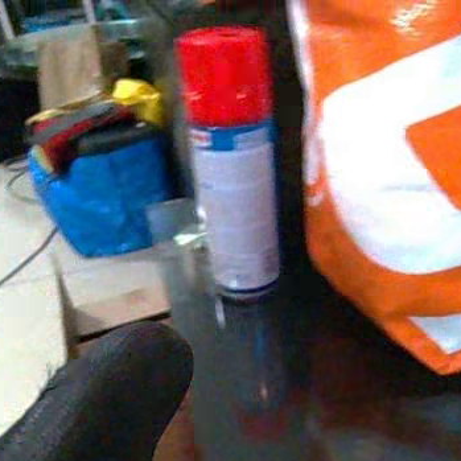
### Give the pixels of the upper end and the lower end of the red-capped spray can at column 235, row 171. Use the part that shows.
column 218, row 27 and column 250, row 298

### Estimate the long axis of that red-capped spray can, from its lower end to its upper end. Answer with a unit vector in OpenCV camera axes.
[-0.11, -0.86, -0.50]

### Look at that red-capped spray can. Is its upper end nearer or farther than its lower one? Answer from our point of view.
nearer

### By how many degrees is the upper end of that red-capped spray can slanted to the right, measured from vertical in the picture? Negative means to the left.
-7

